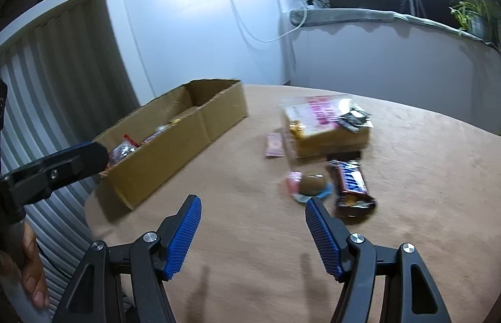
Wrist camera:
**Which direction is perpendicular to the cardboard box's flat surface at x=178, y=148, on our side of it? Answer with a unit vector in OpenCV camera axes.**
[0.80, 0.33, -0.51]

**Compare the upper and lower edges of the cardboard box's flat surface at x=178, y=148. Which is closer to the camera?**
the upper edge

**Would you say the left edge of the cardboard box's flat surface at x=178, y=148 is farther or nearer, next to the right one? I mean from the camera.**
nearer

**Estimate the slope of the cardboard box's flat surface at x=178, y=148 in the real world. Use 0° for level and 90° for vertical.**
86°

